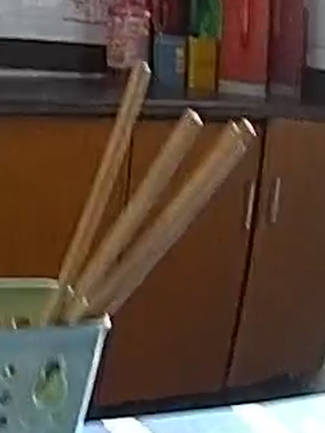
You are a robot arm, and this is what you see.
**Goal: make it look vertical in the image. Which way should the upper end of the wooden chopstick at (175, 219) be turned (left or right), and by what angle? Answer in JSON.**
{"turn": "left", "degrees": 39}

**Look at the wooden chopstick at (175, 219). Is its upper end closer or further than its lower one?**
Closer.

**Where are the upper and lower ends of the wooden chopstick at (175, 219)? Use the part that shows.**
(249, 124) and (96, 311)

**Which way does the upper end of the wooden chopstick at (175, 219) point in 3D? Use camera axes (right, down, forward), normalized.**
(0.64, -0.74, -0.21)

